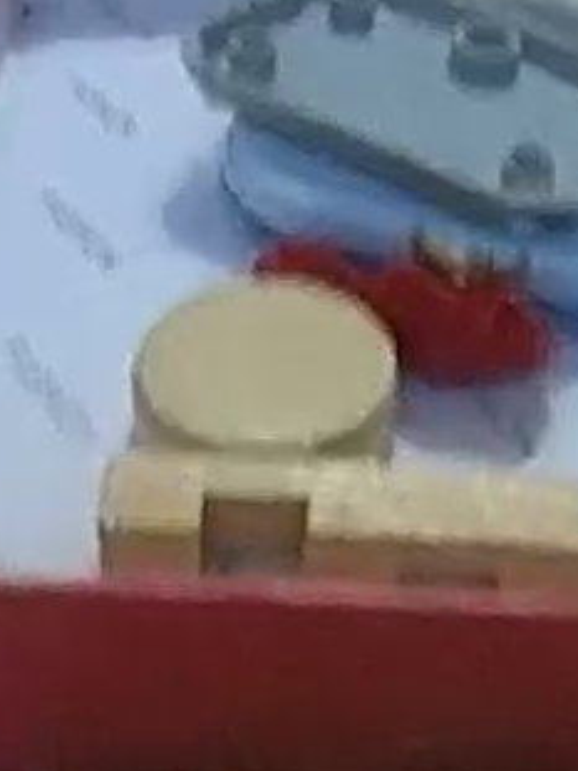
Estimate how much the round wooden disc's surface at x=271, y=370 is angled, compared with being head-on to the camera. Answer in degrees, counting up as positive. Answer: 48
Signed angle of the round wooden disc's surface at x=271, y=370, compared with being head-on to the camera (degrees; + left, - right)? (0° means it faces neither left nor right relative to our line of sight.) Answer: -1
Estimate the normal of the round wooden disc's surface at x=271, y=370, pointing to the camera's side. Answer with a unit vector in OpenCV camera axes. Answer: (0.02, -0.73, -0.68)
